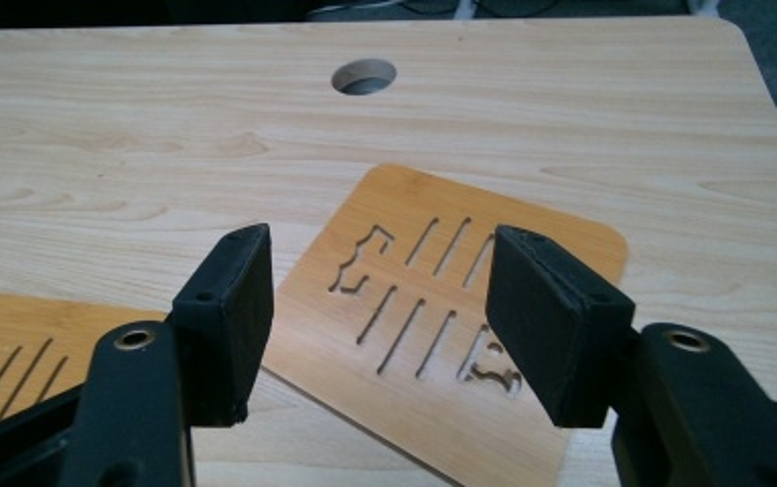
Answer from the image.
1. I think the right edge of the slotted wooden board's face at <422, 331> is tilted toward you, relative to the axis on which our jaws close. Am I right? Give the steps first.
Normal (right, down, forward): (-0.08, -0.60, -0.80)
Line between the fingertips: (0.99, 0.01, 0.10)
Result: yes
